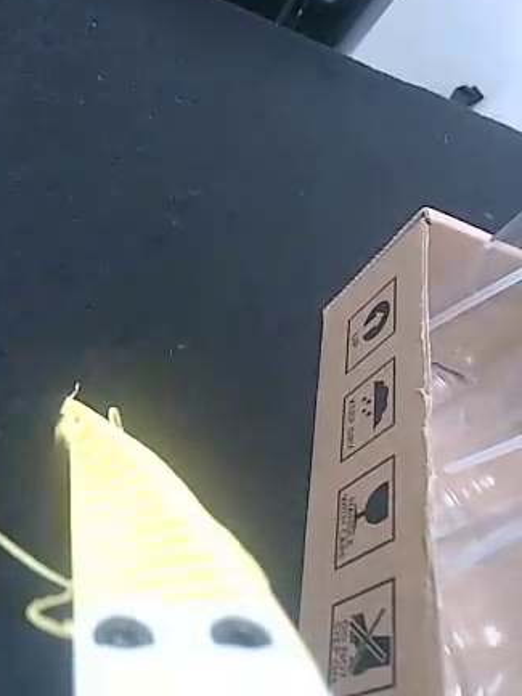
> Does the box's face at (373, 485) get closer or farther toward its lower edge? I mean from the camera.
closer
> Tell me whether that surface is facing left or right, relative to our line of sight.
left
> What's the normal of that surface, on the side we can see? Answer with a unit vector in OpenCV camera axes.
x=-0.85, y=-0.42, z=-0.31
